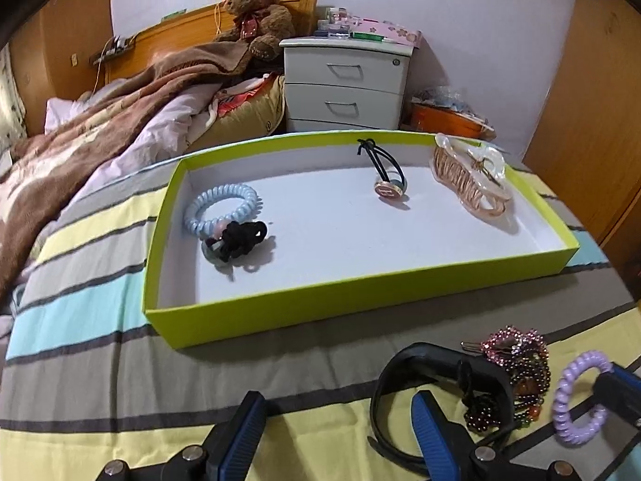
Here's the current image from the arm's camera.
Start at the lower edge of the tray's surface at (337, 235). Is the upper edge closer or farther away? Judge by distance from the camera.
farther away
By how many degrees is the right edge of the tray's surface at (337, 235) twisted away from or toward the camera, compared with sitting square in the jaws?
3 deg away
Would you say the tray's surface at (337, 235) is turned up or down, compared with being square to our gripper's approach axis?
up
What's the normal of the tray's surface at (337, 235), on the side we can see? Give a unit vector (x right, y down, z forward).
x=0.02, y=-0.72, z=-0.69
